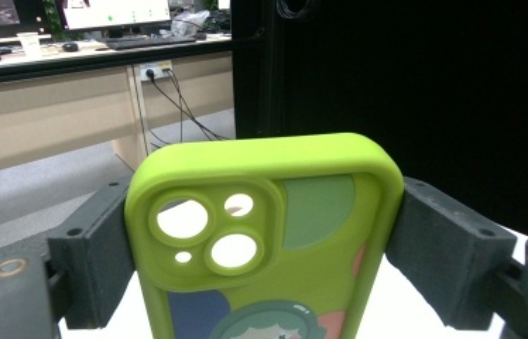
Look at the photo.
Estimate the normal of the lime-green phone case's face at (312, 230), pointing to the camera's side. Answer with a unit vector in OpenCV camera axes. [0.20, 0.41, -0.89]
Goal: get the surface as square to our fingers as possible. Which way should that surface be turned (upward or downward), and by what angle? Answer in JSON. {"turn": "up", "degrees": 7}
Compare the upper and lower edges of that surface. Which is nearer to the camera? upper
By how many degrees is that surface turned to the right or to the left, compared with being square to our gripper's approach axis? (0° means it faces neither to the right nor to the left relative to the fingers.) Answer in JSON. {"direction": "right", "degrees": 7}
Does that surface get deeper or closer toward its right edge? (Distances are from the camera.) deeper
